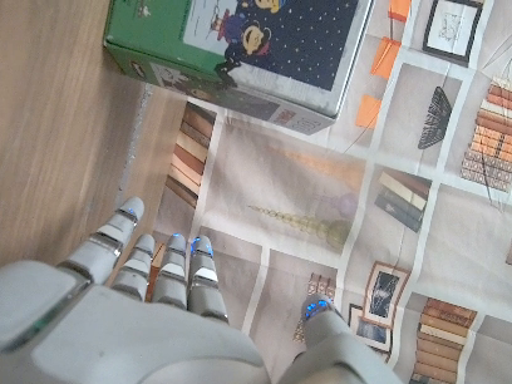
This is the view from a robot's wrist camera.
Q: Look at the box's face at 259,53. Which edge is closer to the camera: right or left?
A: left
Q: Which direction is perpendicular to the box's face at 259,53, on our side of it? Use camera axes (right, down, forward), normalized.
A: [0.16, -0.02, -0.99]
